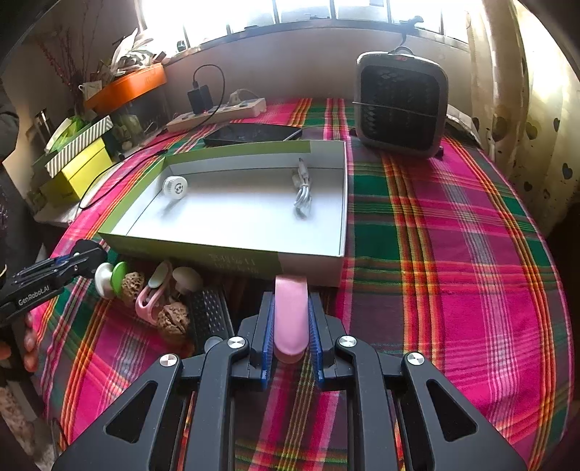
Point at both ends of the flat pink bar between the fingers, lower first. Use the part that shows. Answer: [290, 363] and [292, 275]
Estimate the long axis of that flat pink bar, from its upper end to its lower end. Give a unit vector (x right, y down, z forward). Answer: (-0.02, 0.76, -0.65)
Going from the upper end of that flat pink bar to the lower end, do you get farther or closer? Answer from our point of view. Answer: closer
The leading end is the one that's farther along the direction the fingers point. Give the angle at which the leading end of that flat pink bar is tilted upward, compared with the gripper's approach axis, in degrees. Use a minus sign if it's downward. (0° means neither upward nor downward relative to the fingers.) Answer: 36
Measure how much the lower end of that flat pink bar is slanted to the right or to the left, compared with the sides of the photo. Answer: left by 1°
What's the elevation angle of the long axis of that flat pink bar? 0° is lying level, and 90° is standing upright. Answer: 1°
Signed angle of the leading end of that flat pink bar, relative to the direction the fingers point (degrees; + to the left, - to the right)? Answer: -2
